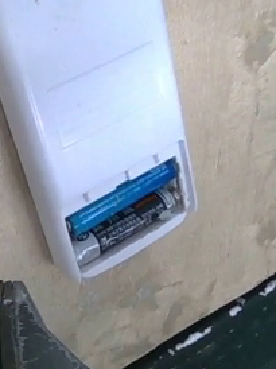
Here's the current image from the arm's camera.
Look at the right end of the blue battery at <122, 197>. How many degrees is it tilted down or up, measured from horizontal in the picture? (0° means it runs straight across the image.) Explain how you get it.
Ends: right <177, 165>; left <68, 229>
Result: Up by 30°

